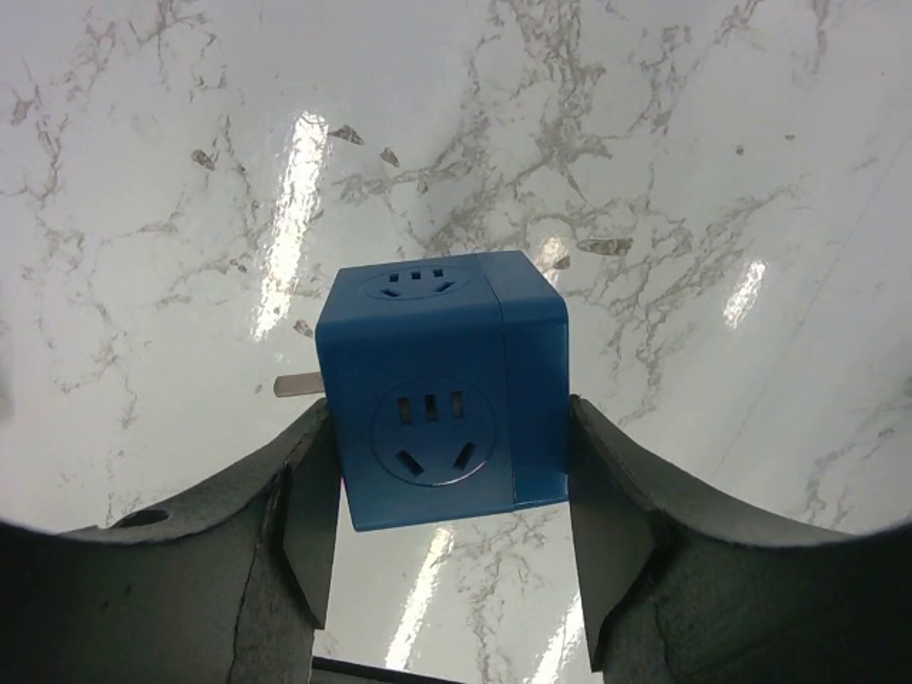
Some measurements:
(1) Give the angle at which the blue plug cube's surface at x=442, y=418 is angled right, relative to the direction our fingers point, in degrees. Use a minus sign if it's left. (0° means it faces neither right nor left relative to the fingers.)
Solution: 6
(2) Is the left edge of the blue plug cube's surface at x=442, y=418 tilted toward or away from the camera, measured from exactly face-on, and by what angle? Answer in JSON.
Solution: {"direction": "toward", "degrees": 4}
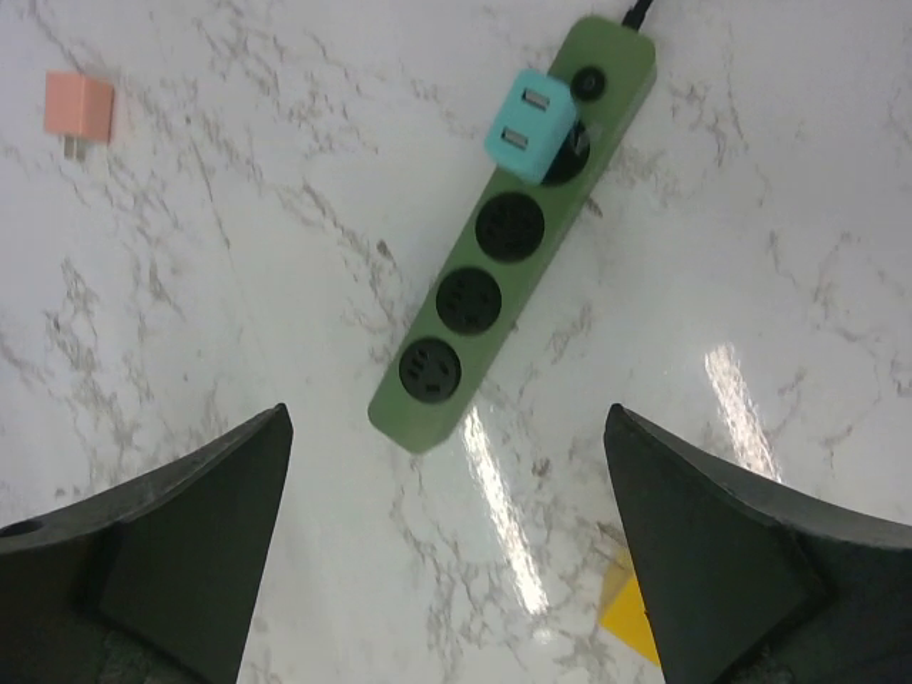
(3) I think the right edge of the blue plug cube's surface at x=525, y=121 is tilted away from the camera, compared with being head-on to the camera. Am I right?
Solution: no
